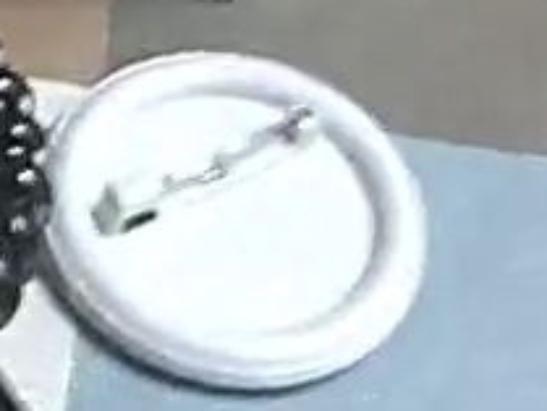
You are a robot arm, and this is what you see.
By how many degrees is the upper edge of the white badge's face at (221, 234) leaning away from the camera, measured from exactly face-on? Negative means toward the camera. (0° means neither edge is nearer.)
39
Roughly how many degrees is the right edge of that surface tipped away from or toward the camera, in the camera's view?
away by 18 degrees
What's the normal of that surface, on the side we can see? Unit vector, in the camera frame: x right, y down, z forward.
(0.26, -0.63, -0.73)
